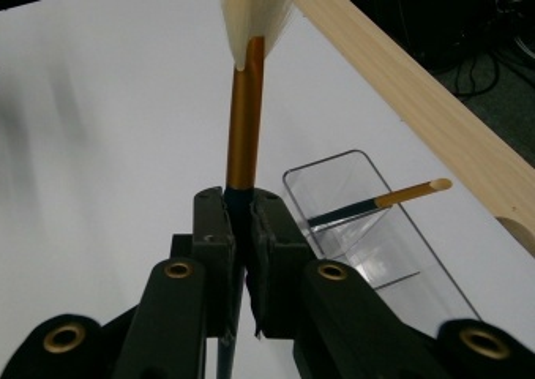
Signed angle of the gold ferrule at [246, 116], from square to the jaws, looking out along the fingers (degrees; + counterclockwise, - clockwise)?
-2
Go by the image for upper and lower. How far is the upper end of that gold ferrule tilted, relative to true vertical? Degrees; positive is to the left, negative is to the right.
1
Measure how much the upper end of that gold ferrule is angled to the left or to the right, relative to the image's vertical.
to the right by 5 degrees
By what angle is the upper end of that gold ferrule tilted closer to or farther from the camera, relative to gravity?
farther from the camera by 39 degrees
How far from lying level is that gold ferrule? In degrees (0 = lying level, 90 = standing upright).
51 degrees
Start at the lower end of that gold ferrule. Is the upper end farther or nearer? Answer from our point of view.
nearer
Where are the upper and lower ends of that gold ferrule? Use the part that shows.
[253, 36] and [240, 189]
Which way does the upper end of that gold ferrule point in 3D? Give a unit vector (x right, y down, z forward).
[0.11, -0.92, -0.37]
